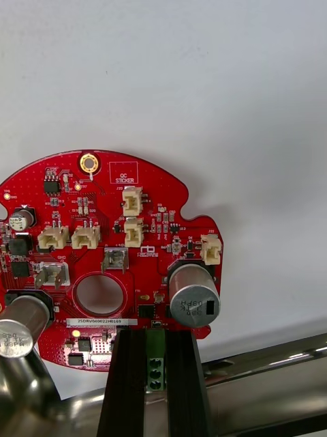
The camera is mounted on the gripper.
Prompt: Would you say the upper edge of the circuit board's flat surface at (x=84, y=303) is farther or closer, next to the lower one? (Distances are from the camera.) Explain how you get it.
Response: Normal (right, down, forward): [0.07, 0.31, -0.95]
Result: closer

